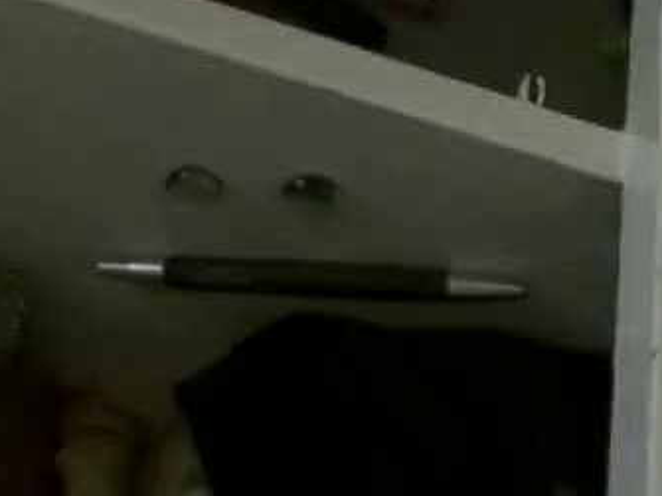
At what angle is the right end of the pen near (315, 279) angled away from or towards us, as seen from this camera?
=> towards by 13 degrees
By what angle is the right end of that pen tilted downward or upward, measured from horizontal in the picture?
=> down by 3 degrees
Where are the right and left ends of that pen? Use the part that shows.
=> (528, 290) and (95, 268)
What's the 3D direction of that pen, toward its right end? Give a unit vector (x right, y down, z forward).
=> [0.98, 0.04, -0.21]
